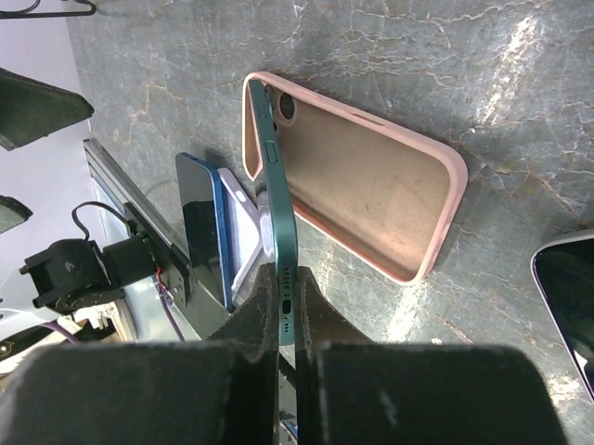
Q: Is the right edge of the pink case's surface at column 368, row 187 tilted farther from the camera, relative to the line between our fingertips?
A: no
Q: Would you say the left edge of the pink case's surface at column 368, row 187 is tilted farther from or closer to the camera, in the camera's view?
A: farther
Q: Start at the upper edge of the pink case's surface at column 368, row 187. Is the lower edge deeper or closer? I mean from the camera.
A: deeper
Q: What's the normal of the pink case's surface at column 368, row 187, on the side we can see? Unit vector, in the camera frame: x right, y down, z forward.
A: x=-0.74, y=0.31, z=-0.59
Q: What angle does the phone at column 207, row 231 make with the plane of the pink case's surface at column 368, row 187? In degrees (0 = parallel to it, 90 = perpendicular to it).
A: 0°
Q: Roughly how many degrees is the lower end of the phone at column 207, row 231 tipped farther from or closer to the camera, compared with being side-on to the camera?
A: 25° farther
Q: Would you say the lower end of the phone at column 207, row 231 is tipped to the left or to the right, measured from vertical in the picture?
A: right
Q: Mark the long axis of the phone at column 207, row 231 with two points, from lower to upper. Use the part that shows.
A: column 220, row 311 and column 193, row 151
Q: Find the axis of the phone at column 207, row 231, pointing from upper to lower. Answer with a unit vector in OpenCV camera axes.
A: x=0.05, y=0.91, z=0.41
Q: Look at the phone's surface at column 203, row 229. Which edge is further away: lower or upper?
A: lower
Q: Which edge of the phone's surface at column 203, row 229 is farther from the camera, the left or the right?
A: left
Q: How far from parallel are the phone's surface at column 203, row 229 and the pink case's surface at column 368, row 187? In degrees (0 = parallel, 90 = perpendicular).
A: 0°
